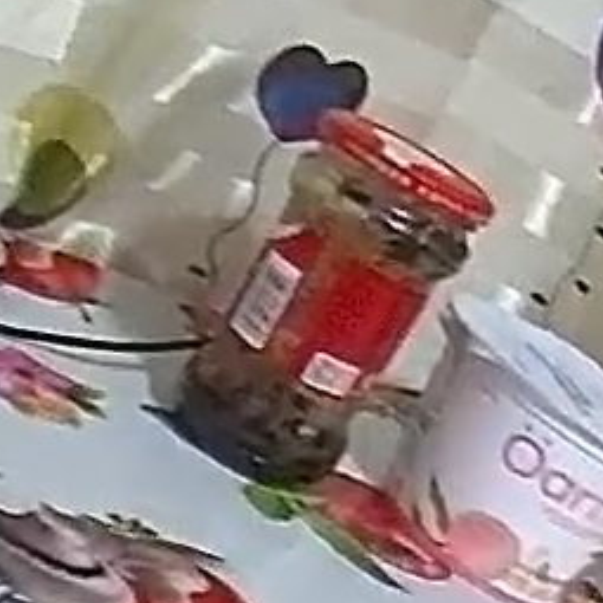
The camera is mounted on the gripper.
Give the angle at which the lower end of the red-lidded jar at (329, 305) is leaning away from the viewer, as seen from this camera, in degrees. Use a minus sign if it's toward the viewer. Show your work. Ends: lower (228, 463); upper (428, 148)
Axis, upper to lower (right, down, forward): (-0.51, 0.82, 0.25)
Result: 14
